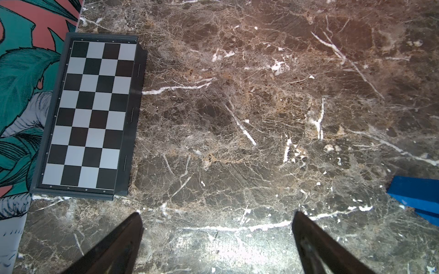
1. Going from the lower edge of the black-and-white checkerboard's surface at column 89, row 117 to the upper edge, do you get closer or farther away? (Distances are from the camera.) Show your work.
Normal (right, down, forward): [0.00, -0.14, -0.99]
Result: farther away
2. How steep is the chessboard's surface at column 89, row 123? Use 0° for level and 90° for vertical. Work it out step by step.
Normal (right, down, forward): [0.00, -0.14, -0.99]
Up: [0.00, -0.13, -0.99]
Result: 0°
